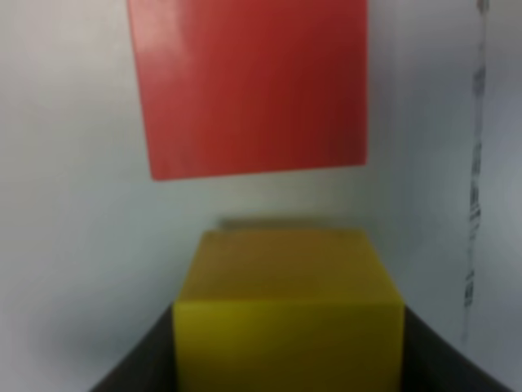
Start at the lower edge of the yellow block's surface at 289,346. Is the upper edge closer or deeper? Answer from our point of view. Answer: closer
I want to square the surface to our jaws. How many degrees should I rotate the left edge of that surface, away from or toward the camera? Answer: turn it toward the camera by 3 deg
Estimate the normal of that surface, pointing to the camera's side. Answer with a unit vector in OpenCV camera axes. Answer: (-0.02, 0.17, -0.99)
